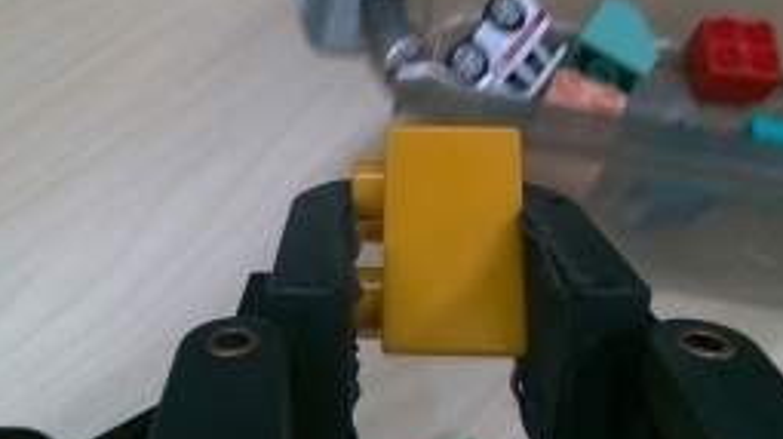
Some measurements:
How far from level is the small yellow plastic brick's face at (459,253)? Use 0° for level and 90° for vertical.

15 degrees

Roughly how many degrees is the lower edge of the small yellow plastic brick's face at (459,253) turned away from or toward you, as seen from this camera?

6 degrees toward me

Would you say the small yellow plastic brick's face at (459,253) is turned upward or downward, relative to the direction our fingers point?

upward

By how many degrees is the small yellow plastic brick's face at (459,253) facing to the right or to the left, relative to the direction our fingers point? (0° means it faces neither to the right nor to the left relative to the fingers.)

2 degrees to the left

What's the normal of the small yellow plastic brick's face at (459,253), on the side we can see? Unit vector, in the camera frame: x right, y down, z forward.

[0.00, -0.16, -0.99]

